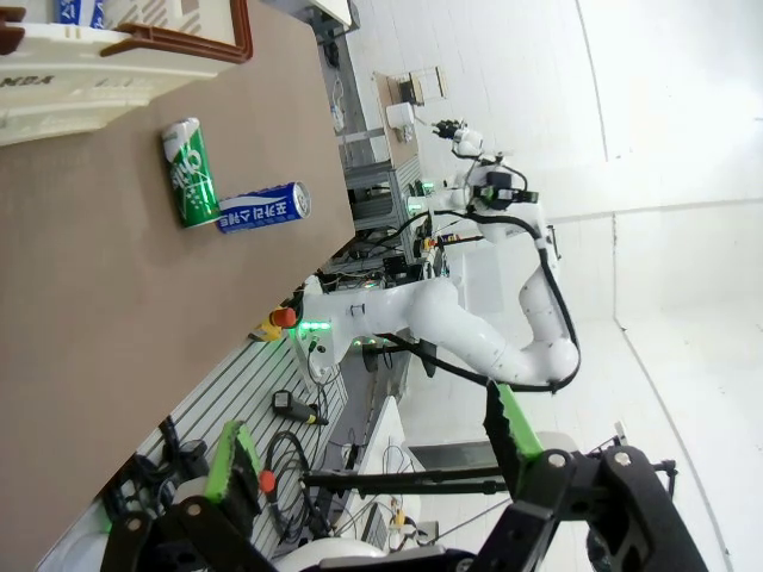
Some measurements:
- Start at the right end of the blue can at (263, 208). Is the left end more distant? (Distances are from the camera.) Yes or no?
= yes
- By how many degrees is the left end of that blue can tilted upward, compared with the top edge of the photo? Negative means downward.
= -12
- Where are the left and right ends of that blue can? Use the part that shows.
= (216, 218) and (310, 198)
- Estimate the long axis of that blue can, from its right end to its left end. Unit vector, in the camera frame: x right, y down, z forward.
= (-0.97, 0.11, 0.20)
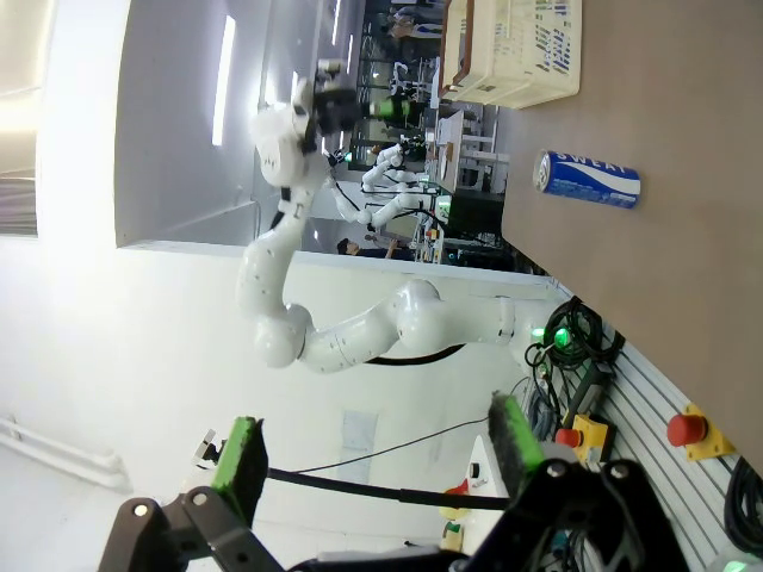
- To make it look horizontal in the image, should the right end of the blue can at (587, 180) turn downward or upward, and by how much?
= turn it up by 14 degrees
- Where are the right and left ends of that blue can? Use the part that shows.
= (640, 195) and (534, 167)
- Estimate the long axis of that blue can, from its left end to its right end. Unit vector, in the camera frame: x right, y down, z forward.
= (0.99, 0.16, -0.04)
